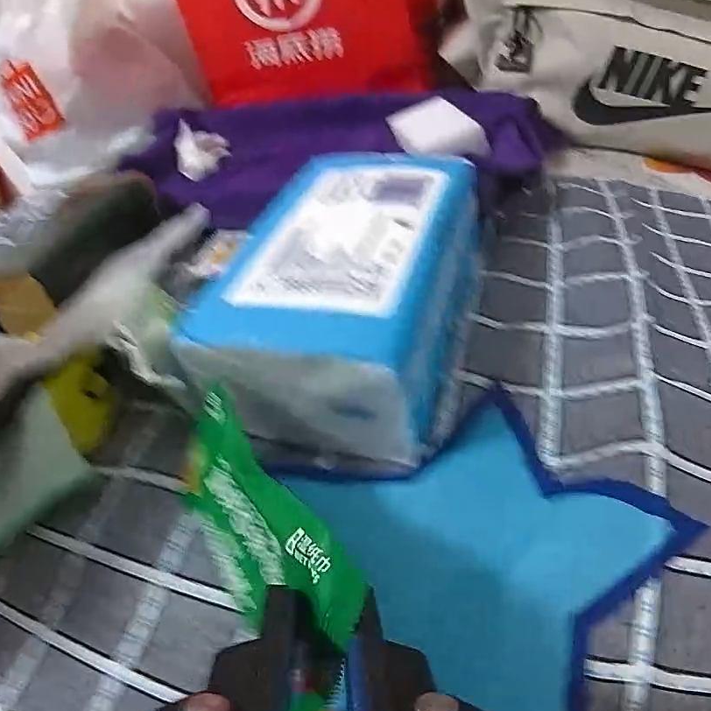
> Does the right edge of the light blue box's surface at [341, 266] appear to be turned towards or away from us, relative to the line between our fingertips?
towards us
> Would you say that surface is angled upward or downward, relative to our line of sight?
upward
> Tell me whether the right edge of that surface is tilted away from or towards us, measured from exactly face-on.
towards us
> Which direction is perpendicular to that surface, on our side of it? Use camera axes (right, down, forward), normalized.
[-0.15, -0.71, -0.69]
